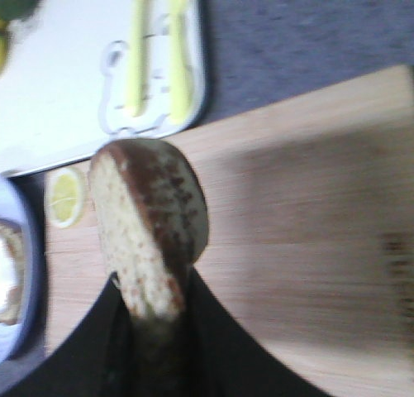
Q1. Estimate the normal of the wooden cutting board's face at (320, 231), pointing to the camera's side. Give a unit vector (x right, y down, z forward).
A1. (-0.57, -0.13, -0.81)

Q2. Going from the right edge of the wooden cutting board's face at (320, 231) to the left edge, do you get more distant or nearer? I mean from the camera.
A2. More distant

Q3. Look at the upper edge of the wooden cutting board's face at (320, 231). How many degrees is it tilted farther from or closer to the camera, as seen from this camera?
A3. Farther from the camera by 4 degrees

